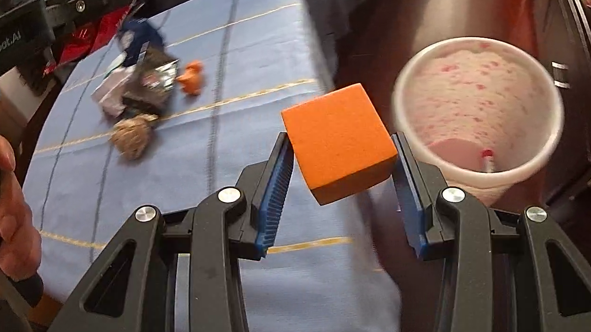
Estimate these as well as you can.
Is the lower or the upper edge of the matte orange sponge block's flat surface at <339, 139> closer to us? Lower
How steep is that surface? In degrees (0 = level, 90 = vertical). 12 degrees
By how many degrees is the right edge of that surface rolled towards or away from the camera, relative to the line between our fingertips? Towards by 4 degrees
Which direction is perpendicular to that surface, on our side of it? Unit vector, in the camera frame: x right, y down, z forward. x=-0.20, y=-0.30, z=-0.93
